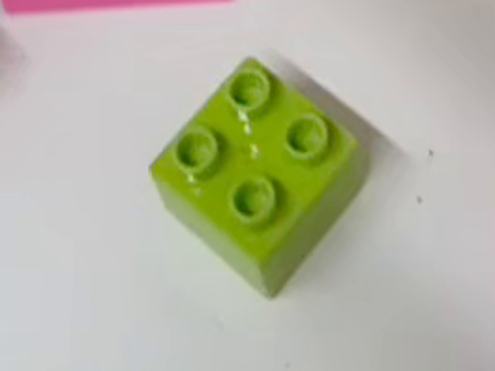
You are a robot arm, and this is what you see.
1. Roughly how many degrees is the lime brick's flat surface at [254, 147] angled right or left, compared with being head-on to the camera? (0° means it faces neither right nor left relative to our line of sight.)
left by 9 degrees
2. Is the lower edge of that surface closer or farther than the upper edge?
closer
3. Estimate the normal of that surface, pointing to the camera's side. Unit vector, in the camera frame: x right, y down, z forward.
x=-0.14, y=-0.35, z=-0.93
